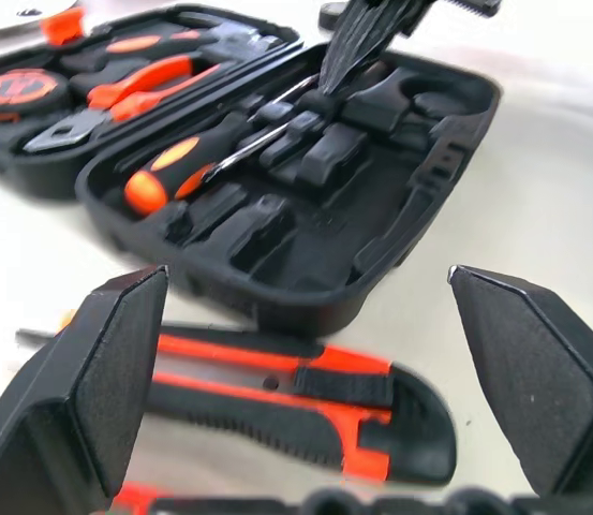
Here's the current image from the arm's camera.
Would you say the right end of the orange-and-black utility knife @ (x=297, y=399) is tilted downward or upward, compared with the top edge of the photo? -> Down.
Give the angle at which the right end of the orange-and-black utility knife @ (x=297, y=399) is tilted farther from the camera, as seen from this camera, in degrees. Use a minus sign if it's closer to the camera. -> -8
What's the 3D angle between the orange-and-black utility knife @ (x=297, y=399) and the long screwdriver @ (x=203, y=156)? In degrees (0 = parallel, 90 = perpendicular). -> 73 degrees.
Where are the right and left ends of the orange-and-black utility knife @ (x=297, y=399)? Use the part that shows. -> (x=458, y=446) and (x=150, y=356)
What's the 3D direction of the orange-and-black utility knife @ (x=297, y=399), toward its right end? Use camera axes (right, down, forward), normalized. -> [0.96, 0.20, -0.20]
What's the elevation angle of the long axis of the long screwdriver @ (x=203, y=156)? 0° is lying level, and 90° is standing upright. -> 6 degrees.
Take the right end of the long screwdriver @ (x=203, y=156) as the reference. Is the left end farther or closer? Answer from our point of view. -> Closer.
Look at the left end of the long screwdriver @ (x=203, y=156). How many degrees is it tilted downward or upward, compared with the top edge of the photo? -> Down by 33 degrees.
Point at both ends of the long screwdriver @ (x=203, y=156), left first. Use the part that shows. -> (x=129, y=203) and (x=276, y=109)
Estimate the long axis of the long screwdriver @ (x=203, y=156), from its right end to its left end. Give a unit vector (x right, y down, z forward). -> [-0.55, 0.57, -0.60]
